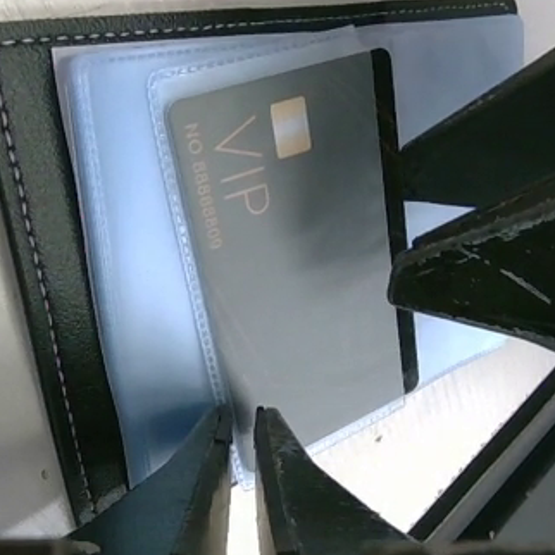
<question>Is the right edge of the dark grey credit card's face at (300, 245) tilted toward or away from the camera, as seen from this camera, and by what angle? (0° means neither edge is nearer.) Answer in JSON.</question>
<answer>{"direction": "away", "degrees": 42}</answer>
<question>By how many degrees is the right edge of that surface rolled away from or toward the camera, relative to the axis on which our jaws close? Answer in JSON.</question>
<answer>{"direction": "away", "degrees": 37}</answer>
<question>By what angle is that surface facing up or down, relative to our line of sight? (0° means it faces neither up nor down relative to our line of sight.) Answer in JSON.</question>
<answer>{"direction": "down", "degrees": 7}</answer>
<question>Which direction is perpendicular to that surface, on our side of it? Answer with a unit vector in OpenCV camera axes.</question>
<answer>(0.64, 0.13, -0.76)</answer>
